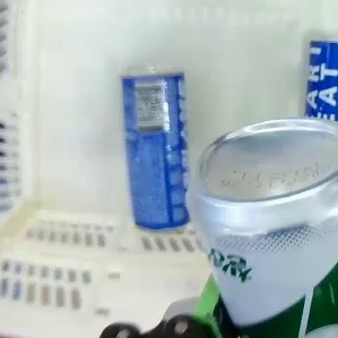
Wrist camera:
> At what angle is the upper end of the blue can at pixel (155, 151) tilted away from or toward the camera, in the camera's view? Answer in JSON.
{"direction": "toward", "degrees": 21}
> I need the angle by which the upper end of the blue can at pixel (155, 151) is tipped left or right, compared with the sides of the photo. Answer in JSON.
{"direction": "left", "degrees": 3}
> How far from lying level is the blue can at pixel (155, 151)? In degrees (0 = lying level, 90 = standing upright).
2°
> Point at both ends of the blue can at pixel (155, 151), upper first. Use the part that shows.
(153, 73) and (161, 229)
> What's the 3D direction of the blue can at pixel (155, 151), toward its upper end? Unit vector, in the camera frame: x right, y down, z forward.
x=-0.04, y=-0.92, z=-0.38
